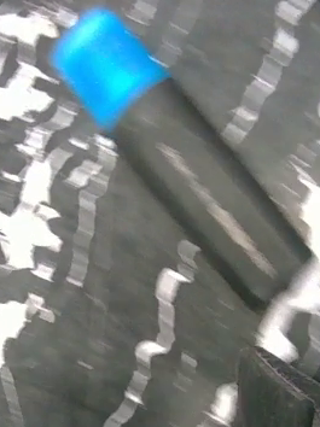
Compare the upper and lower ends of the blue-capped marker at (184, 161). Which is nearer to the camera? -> Lower.
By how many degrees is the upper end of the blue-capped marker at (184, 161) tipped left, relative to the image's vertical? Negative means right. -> 39
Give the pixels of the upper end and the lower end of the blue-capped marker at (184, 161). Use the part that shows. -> (72, 24) and (288, 289)
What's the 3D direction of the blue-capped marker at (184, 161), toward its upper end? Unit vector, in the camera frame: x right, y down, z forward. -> [-0.59, -0.75, 0.28]
